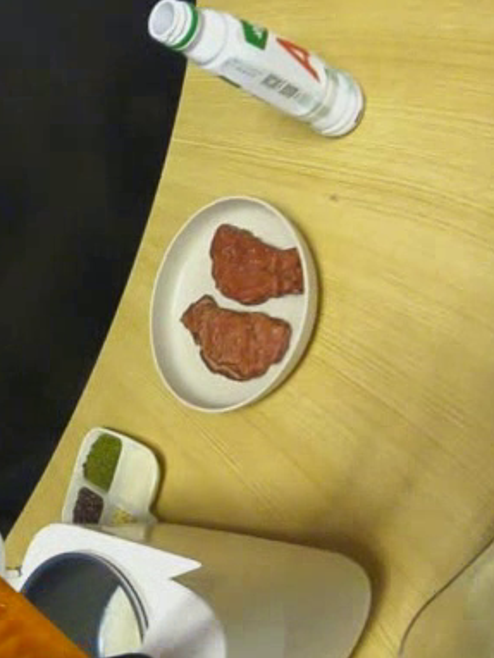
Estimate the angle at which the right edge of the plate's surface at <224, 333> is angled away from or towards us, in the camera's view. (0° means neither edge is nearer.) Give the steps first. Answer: Normal (right, down, forward): x=-0.65, y=-0.10, z=-0.75
Result: Towards us by 43 degrees
